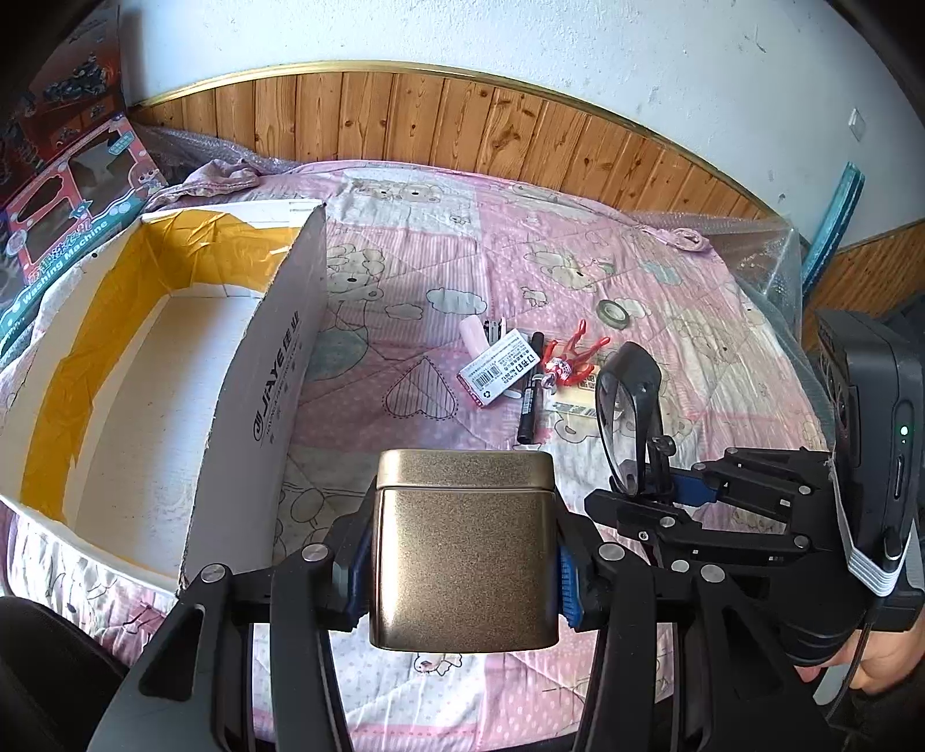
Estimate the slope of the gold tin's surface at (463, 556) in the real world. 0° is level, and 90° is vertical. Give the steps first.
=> Normal (right, down, forward): (0.07, -0.48, -0.87)
Up: (0.19, -0.60, -0.77)
Result: 11°
